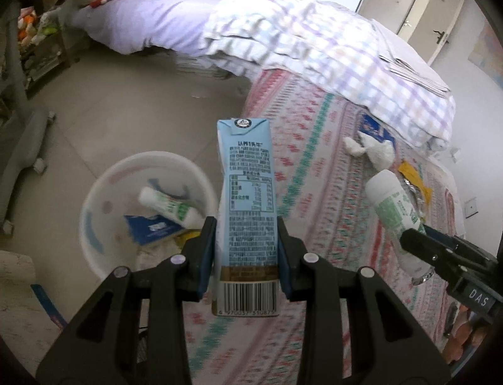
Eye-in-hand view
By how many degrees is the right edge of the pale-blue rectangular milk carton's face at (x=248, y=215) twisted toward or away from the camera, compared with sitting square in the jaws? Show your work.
Normal (right, down, forward): [0.13, -0.30, -0.95]
Line between the fingertips: [1.00, 0.00, 0.05]
Result: 4 degrees away from the camera
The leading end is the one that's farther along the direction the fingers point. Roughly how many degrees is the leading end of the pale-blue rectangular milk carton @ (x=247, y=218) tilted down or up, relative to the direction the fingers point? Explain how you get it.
Ends: upper (x=247, y=118); lower (x=247, y=316)
Axis, lower to upper (right, down, forward): [-0.01, -0.95, 0.30]
Fingers: [-0.05, -0.35, 0.93]
Result: 52 degrees up
